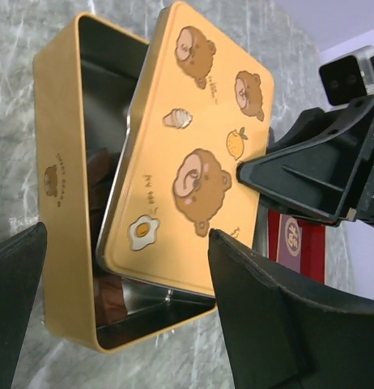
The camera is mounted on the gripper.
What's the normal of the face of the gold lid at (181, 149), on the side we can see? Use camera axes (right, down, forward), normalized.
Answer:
x=0.67, y=-0.05, z=-0.74
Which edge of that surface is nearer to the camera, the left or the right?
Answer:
Left
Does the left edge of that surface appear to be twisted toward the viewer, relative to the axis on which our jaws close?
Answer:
Yes
